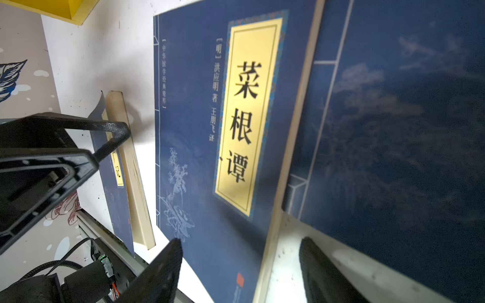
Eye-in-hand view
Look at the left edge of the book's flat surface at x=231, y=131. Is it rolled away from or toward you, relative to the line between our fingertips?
away

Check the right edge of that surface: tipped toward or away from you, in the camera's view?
toward

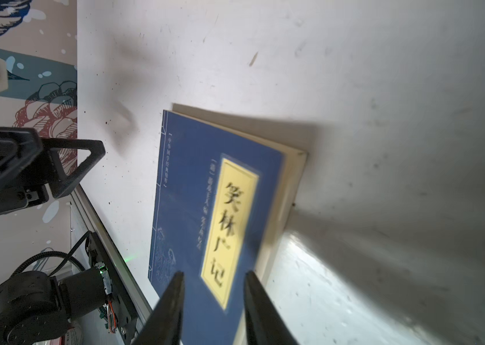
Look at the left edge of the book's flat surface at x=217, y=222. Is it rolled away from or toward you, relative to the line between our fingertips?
away

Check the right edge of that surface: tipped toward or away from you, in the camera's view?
toward

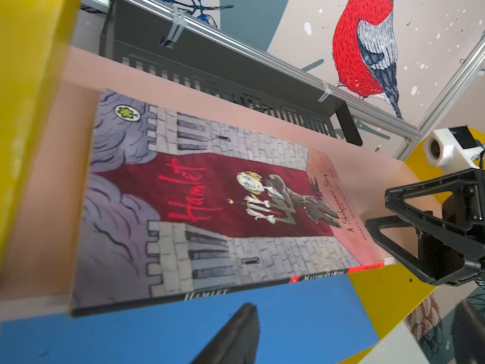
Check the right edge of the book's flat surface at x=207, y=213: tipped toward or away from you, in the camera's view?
away

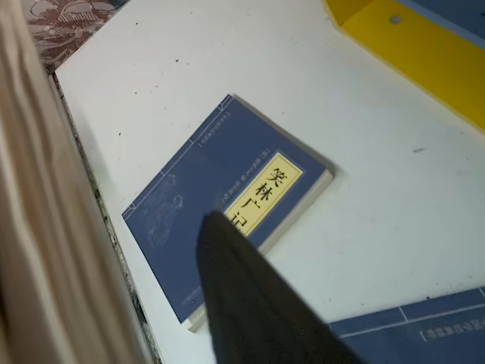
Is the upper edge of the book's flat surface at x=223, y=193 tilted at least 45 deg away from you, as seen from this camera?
no

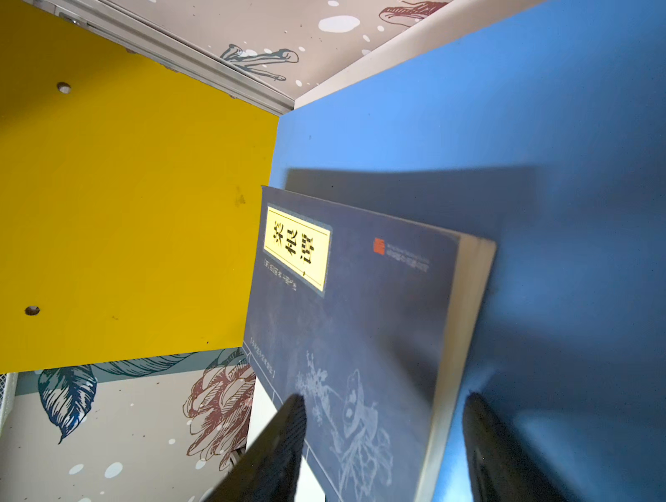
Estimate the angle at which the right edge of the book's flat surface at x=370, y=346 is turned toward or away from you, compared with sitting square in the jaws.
48 deg toward

